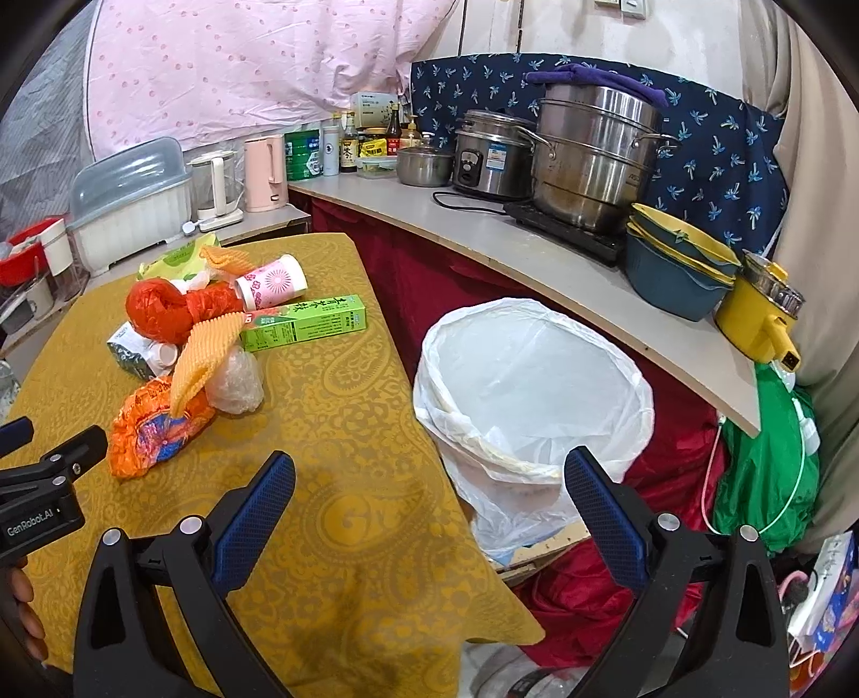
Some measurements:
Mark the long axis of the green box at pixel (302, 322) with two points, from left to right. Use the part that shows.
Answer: (240, 337) and (365, 308)
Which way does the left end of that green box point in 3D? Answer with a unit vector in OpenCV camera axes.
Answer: x=-0.90, y=0.22, z=-0.38
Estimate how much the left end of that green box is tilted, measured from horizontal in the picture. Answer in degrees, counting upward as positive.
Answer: -13
